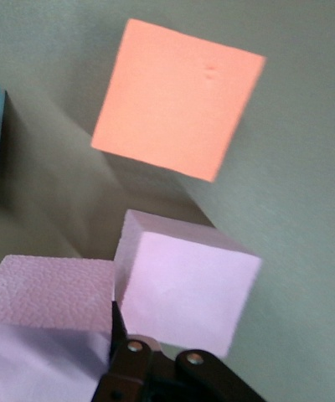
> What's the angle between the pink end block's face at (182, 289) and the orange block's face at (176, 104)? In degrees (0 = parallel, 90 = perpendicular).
2°.
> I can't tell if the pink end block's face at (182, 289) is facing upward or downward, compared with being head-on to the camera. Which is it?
Down.
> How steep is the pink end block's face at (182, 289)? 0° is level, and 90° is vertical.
2°.
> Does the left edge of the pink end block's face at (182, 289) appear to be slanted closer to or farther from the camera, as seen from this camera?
Closer.
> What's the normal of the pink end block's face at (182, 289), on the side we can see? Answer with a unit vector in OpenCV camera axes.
(0.16, 0.21, -0.96)
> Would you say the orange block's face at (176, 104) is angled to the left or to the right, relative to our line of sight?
Right.
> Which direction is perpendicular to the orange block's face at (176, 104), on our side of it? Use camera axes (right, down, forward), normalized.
(0.16, 0.24, -0.96)
